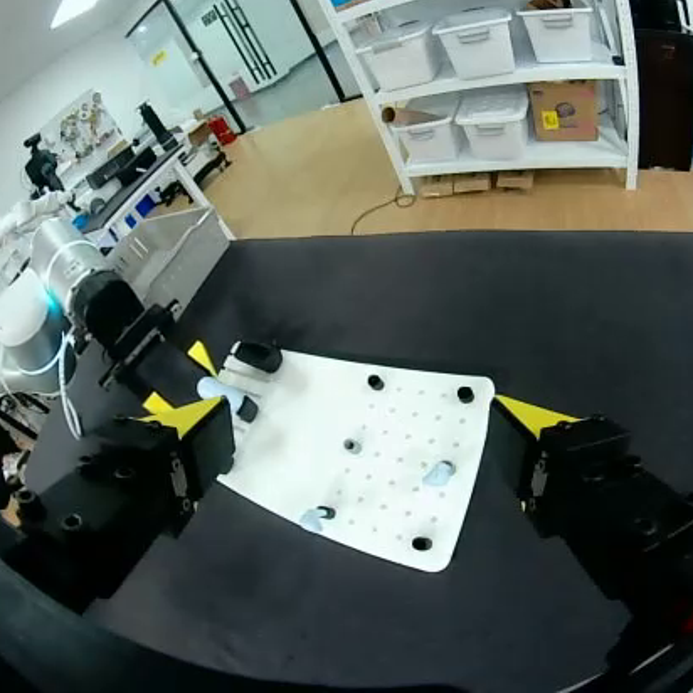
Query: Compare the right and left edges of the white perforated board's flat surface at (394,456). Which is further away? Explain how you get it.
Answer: Normal (right, down, forward): [-0.41, -0.52, -0.75]
Result: The left edge
